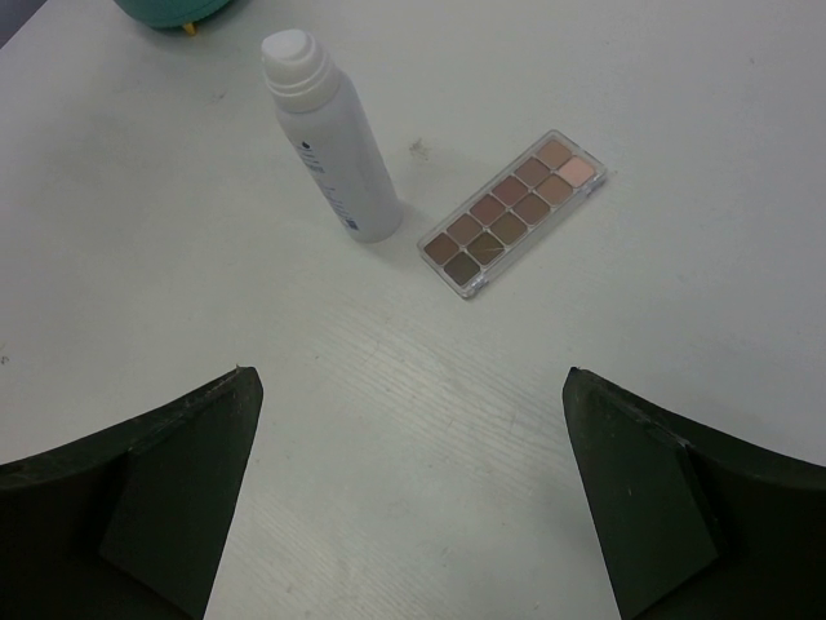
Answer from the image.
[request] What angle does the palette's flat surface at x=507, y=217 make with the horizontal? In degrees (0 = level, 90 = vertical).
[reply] 1 deg.
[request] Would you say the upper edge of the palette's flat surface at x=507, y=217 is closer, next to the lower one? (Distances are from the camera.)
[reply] No.
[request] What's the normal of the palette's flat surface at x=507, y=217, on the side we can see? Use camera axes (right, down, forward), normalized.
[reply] [-0.17, -0.34, -0.93]
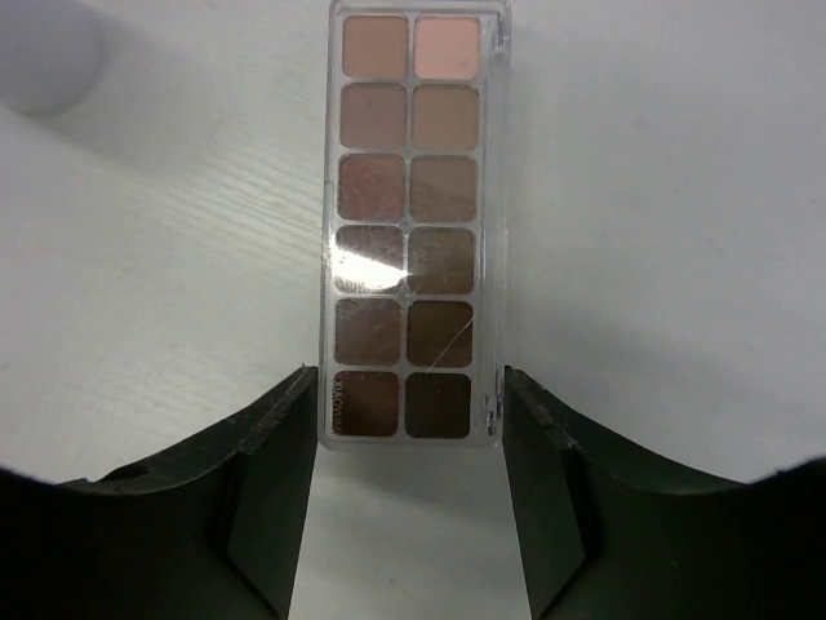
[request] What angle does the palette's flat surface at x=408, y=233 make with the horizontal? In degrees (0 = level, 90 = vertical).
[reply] 1 deg.
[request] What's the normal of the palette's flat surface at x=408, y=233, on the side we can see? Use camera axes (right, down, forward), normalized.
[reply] [0.05, 0.04, -1.00]
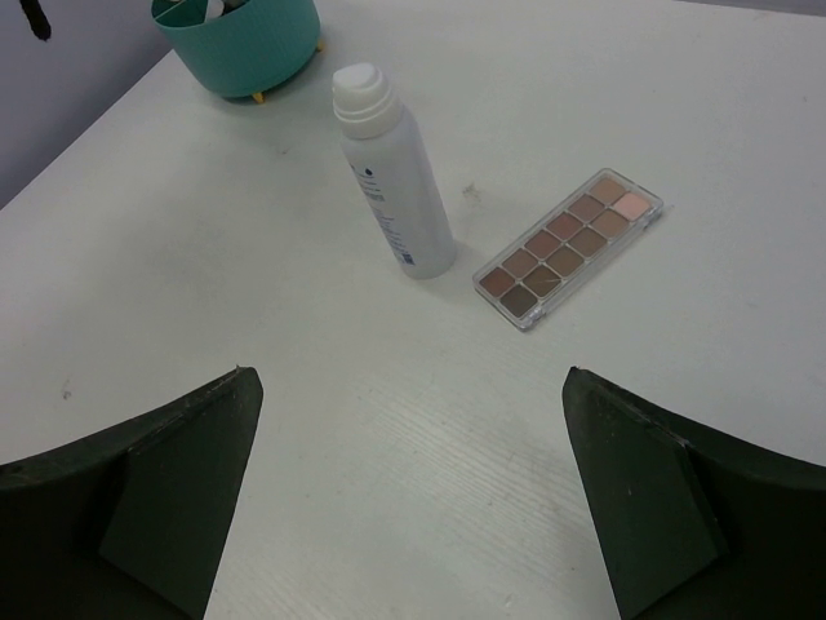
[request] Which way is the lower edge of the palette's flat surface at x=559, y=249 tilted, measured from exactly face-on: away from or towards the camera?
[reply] Towards the camera.
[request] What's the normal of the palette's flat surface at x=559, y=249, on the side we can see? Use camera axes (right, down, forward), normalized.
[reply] [-0.24, -0.48, -0.84]
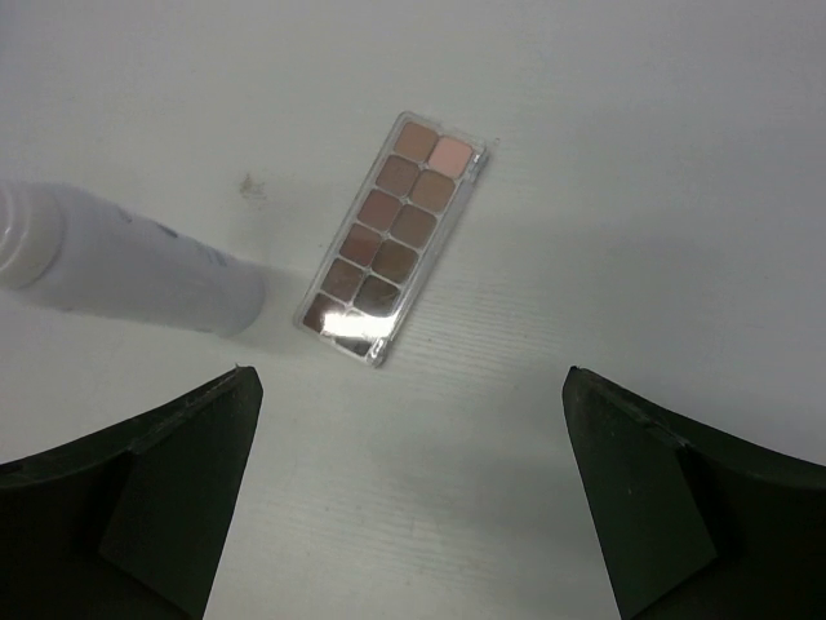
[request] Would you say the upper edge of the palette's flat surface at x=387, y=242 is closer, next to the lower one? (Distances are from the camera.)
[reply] No.
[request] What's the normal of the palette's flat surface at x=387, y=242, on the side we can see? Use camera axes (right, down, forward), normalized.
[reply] [-0.16, -0.12, -0.98]
